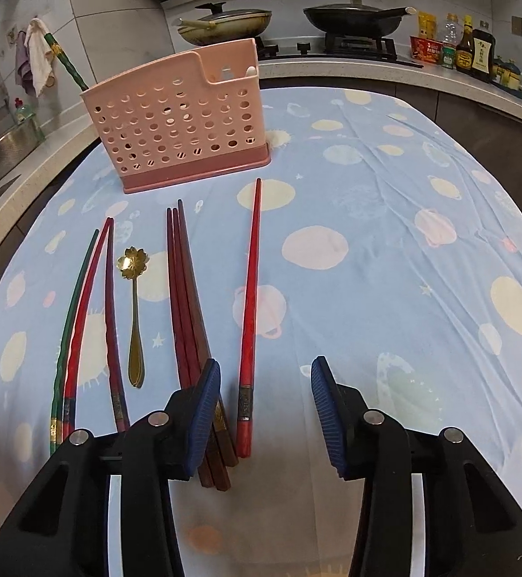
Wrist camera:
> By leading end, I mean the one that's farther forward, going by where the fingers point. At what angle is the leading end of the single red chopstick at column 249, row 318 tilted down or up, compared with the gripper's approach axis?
up by 42 deg
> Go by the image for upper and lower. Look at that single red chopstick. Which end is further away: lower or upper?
the upper end
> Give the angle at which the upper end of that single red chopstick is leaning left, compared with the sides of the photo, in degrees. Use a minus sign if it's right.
-3
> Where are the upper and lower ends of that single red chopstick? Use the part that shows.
column 259, row 178 and column 243, row 458
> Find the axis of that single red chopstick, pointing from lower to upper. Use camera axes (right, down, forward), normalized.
[0.03, -0.81, 0.58]
